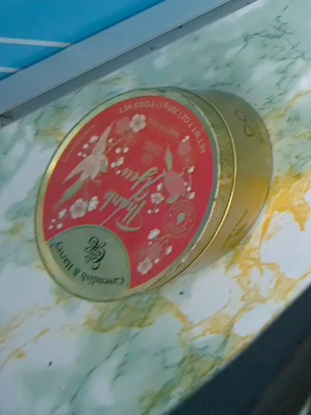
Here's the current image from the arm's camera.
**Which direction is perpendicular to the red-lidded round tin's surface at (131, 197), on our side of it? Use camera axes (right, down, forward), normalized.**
(-0.67, 0.07, -0.74)

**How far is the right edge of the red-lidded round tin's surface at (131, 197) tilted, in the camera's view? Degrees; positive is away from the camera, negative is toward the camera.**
-44

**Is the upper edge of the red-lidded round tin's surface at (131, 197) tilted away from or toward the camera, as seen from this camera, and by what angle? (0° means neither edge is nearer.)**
4 degrees toward the camera

